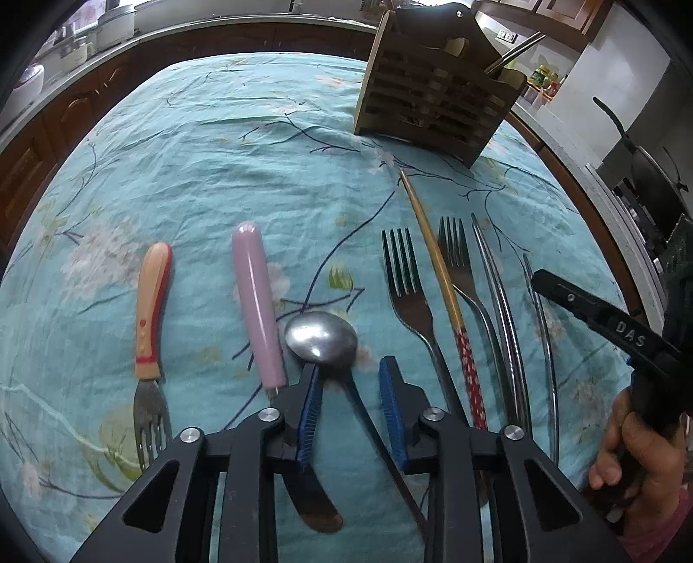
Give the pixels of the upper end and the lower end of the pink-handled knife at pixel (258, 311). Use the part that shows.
(244, 221) and (279, 399)
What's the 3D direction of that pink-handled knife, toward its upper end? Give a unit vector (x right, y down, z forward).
[-0.30, -0.86, 0.41]
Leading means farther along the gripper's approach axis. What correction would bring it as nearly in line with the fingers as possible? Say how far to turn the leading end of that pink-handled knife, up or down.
Turn it down by 53°.
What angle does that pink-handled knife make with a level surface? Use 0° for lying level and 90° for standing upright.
1°.
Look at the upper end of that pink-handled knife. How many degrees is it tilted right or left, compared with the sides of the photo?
Left by 11°.
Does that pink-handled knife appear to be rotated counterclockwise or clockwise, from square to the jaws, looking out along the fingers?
Counterclockwise.
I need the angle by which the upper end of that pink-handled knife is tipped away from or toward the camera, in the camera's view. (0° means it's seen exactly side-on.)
Away by 26°.
